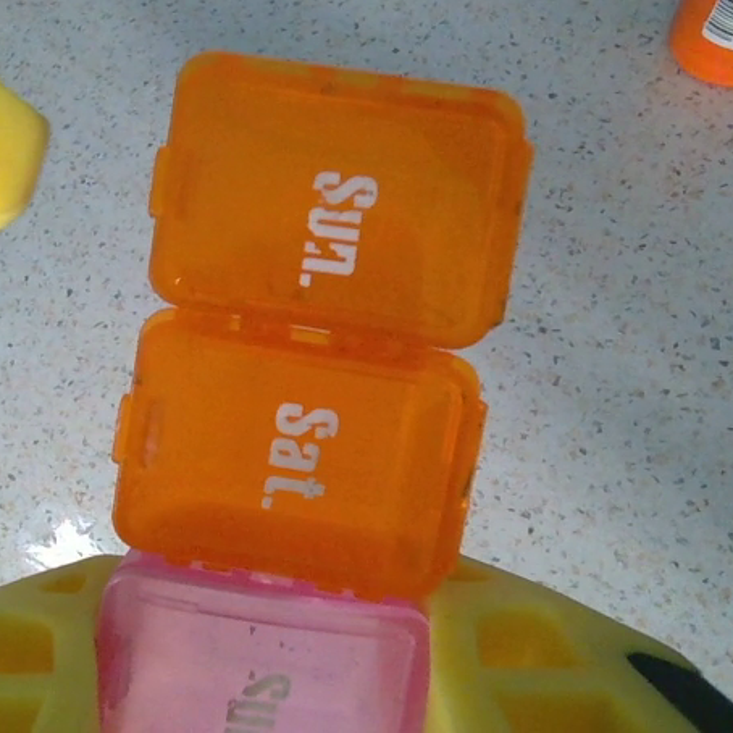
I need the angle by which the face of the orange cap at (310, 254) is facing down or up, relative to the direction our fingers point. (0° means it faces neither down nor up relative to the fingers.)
24° up

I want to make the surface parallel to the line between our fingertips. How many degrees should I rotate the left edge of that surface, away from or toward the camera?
turn it 4° toward the camera

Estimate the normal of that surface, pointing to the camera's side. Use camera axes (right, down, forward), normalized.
(0.10, 0.06, -0.99)

